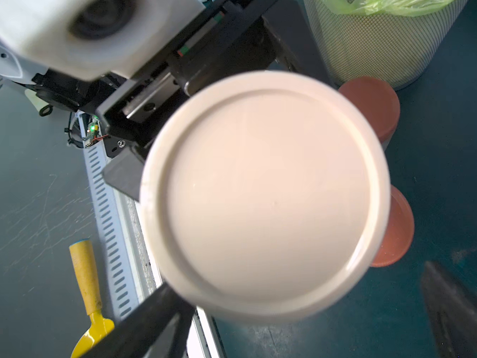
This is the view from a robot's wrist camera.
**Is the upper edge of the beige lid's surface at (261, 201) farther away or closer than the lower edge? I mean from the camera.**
Closer

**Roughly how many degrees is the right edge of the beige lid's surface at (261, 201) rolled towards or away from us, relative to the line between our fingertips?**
Away by 6°

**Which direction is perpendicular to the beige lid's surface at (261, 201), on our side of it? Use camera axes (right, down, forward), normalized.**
[-0.16, 0.08, -0.98]

